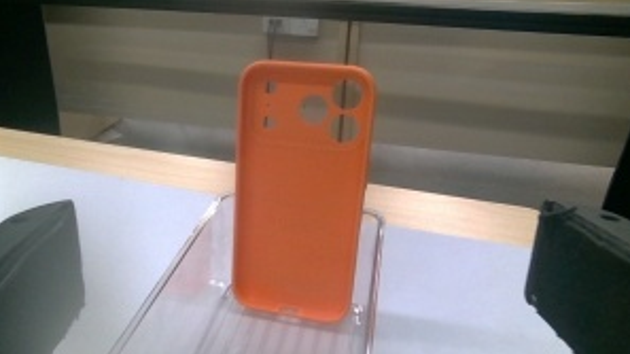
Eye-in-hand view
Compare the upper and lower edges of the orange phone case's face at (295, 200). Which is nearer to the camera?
The upper edge
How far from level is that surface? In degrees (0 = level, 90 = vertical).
74°
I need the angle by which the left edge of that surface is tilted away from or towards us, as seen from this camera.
Away from us by 10°
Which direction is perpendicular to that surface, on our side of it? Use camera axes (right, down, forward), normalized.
x=-0.12, y=0.26, z=-0.96
